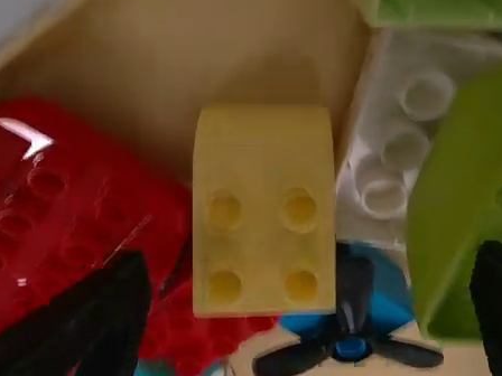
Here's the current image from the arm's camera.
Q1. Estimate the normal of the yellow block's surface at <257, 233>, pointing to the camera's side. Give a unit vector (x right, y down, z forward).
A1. (-0.04, 0.03, -1.00)

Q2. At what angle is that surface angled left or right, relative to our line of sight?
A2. left by 1°

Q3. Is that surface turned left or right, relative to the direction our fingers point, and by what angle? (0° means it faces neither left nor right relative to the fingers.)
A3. right by 7°

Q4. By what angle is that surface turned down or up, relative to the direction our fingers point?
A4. up by 34°

